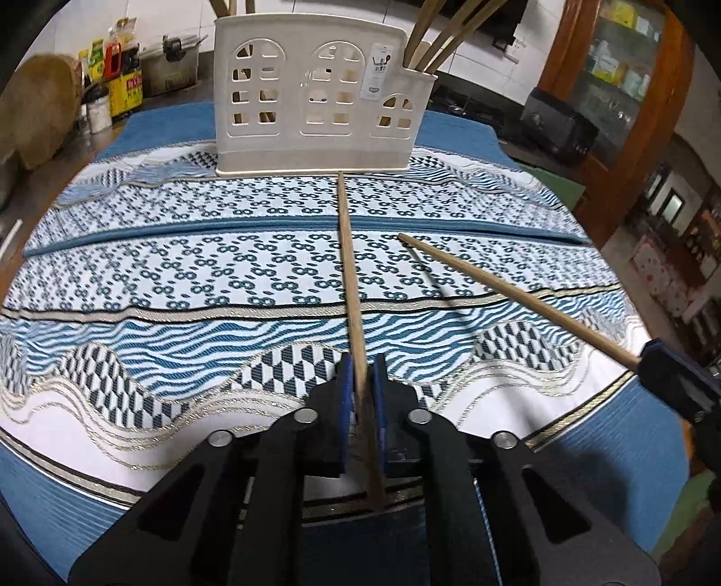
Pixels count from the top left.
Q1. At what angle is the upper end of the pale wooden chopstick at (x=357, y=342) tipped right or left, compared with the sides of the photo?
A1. 7 degrees left

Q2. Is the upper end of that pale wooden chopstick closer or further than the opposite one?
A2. Further

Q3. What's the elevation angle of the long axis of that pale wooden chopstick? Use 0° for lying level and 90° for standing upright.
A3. 1 degree

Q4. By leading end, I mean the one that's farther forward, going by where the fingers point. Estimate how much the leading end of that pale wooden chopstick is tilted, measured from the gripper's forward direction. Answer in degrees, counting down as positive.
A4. -39

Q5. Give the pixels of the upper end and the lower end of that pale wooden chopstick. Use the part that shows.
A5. (x=339, y=172) and (x=378, y=510)

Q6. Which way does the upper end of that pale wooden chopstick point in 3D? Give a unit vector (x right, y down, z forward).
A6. x=-0.11, y=-0.81, z=0.58

